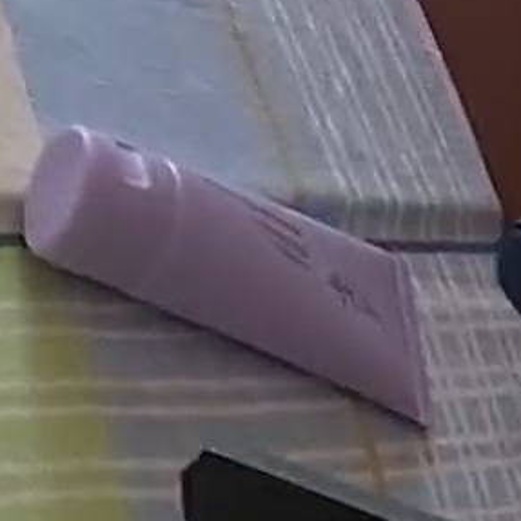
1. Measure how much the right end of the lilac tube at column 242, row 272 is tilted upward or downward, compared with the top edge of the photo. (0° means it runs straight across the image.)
down by 25°
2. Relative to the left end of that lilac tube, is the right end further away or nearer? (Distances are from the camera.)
further away
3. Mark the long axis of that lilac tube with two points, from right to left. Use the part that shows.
column 448, row 372 and column 31, row 178
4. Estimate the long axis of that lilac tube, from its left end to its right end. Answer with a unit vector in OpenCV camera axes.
[0.74, 0.32, 0.59]
